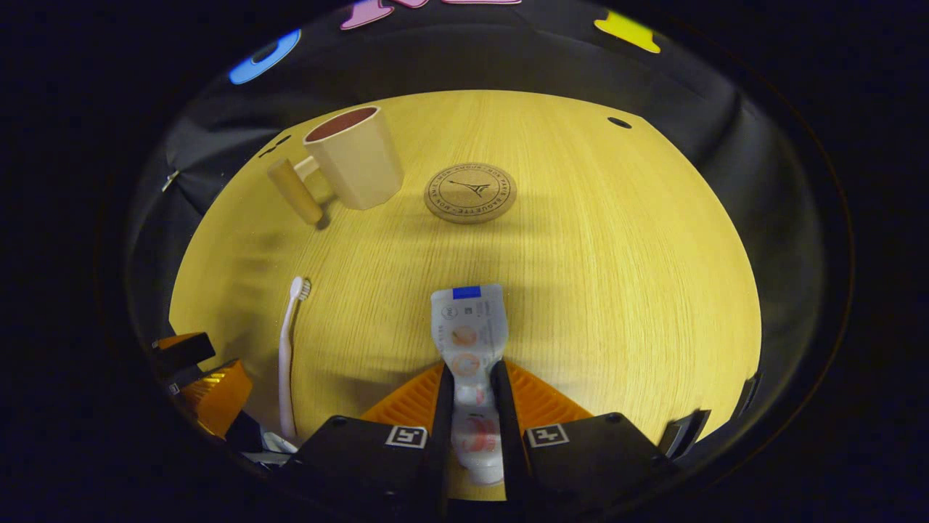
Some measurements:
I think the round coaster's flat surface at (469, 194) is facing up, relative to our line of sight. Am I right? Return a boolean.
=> true
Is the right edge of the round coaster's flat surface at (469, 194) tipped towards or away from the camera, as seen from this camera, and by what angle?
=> 6 deg towards the camera
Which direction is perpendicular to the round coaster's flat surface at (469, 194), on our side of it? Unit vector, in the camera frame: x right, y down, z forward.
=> x=-0.09, y=-0.44, z=-0.89
